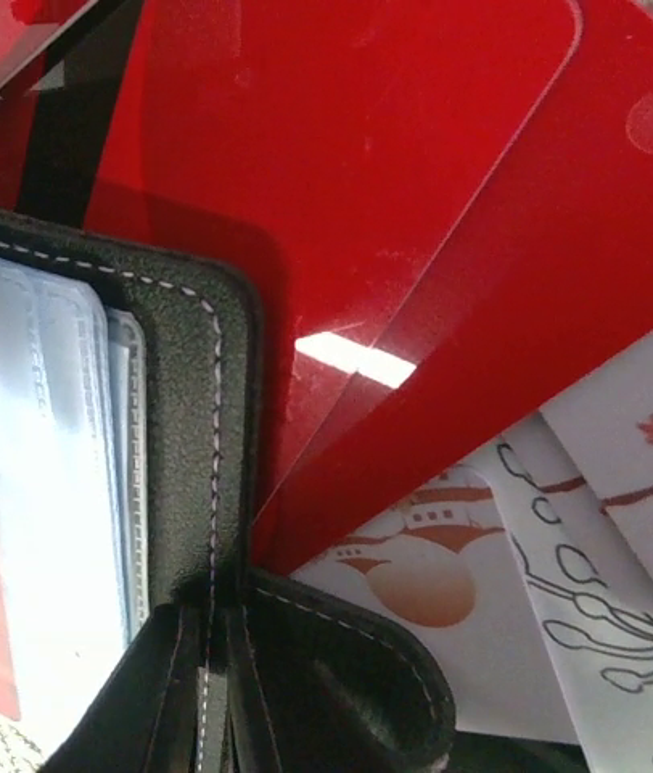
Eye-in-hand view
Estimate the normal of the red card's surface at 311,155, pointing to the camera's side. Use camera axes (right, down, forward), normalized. x=-0.42, y=0.40, z=-0.82
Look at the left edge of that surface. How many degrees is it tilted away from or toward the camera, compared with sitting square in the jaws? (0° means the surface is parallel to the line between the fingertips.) 32 degrees away from the camera
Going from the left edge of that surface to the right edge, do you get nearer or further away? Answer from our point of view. nearer
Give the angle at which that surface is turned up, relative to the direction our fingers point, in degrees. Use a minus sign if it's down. -3
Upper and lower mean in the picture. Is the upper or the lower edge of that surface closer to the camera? the upper edge
